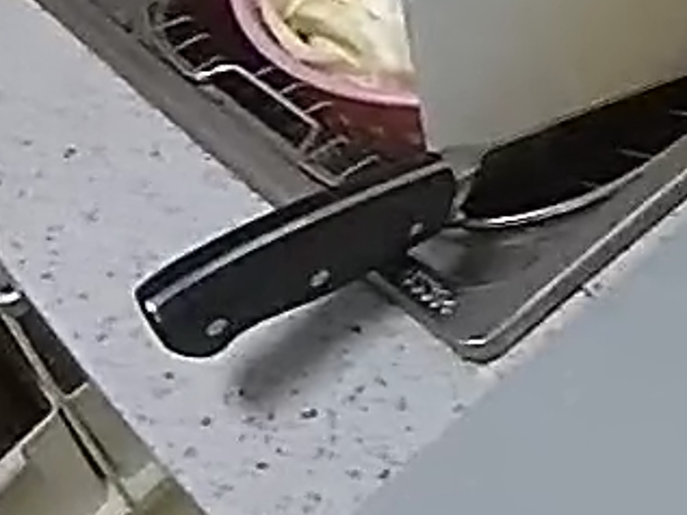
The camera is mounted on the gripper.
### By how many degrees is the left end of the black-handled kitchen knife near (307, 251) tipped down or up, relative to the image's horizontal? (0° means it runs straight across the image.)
down by 25°

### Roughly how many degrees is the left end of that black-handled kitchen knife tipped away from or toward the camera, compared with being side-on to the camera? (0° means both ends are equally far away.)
toward the camera by 24°

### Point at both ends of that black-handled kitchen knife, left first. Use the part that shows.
(149, 328) and (468, 177)

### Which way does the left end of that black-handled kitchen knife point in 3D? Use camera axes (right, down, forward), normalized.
(-0.82, 0.37, -0.43)

